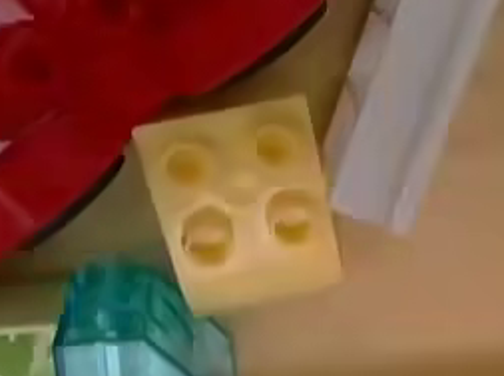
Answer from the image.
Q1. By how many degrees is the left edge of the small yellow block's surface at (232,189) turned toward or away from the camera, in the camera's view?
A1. Toward the camera by 2 deg

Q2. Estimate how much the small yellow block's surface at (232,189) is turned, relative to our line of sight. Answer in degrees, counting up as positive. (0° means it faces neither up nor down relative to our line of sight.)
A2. -13

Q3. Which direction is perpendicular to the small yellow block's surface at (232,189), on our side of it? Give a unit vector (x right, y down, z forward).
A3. [0.07, 0.23, -0.97]

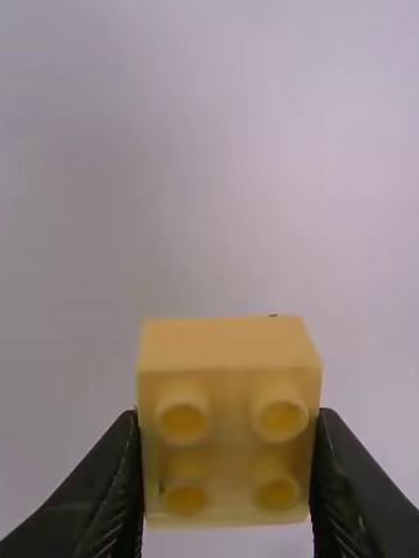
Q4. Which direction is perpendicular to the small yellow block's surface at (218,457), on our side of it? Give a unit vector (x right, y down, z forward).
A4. [-0.02, 0.39, -0.92]

